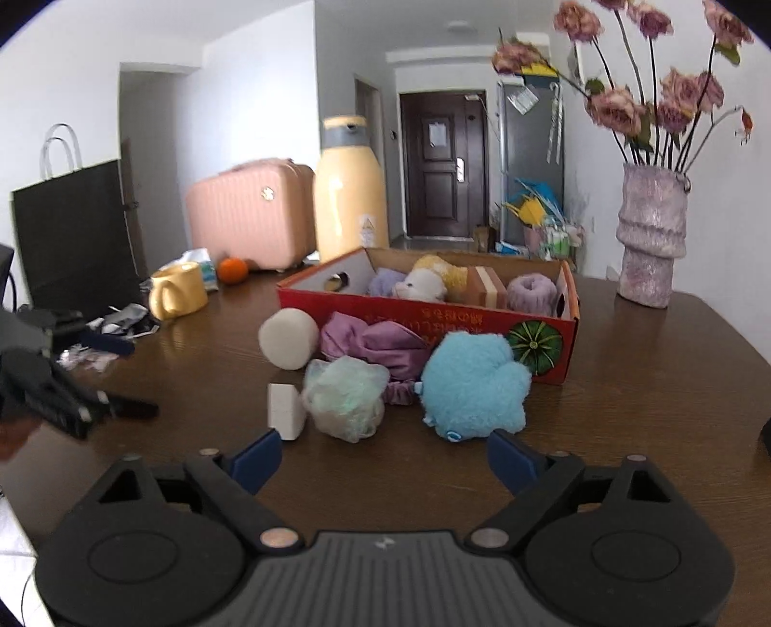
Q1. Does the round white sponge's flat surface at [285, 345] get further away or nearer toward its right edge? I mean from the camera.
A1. Nearer

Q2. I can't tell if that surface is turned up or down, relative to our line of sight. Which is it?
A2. Down

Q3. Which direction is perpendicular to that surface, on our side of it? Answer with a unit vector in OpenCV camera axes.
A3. [-0.27, 0.26, -0.93]

